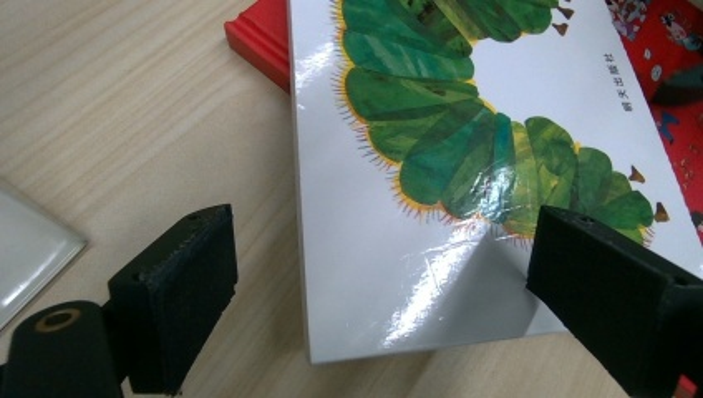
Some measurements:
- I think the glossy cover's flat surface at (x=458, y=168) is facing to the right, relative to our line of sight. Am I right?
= yes
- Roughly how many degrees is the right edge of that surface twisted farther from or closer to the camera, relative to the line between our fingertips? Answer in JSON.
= {"direction": "farther", "degrees": 10}
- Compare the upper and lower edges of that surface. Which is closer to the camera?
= lower
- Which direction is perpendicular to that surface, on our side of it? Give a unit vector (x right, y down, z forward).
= x=0.18, y=-0.30, z=-0.94
